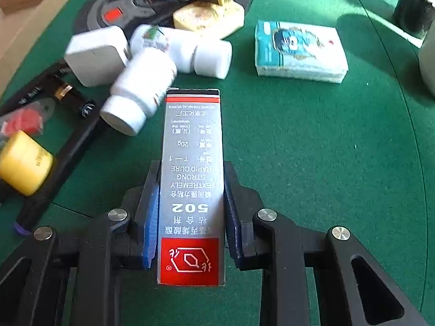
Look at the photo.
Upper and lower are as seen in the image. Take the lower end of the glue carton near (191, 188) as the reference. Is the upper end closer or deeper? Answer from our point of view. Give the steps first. Ends: upper (195, 88); lower (188, 287)
Axis, lower to upper (right, down, forward): x=-0.01, y=-0.95, z=0.31
Result: Deeper
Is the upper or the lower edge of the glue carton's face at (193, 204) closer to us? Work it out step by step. Normal (right, down, forward): x=0.04, y=-0.31, z=-0.95
Result: Lower
